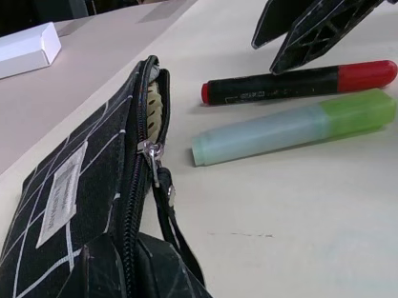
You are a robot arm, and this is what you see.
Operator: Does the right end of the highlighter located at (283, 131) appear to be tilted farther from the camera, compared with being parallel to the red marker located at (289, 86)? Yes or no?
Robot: Yes.
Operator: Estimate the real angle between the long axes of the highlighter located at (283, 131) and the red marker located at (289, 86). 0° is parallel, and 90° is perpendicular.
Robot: 21°.
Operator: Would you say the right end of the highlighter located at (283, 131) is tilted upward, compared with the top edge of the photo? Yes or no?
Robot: Yes.
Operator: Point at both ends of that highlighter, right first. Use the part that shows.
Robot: (395, 103) and (193, 152)
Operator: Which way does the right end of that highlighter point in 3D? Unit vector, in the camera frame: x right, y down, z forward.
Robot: x=0.97, y=-0.22, z=0.04
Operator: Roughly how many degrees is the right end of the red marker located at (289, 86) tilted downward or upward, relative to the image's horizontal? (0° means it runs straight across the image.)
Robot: Upward by 6°.
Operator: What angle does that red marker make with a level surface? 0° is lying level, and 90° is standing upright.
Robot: 1°.
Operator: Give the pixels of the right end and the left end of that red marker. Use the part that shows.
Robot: (397, 73) and (201, 95)
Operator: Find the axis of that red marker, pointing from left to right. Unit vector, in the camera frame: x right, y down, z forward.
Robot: x=0.97, y=-0.01, z=-0.25
